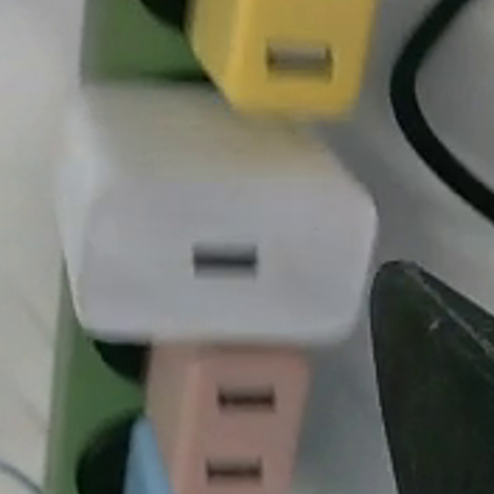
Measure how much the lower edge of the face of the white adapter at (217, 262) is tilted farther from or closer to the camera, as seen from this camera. farther by 26°
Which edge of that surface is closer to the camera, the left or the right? left
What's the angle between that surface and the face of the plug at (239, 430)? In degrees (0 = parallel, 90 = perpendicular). 3°
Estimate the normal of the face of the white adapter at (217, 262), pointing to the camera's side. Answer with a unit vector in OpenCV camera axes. x=0.16, y=0.42, z=-0.89
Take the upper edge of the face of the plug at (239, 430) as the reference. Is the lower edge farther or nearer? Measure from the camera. farther
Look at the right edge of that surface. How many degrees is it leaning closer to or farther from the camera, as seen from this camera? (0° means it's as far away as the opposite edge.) farther by 12°
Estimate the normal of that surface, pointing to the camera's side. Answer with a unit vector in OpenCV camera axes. x=0.18, y=0.47, z=-0.87
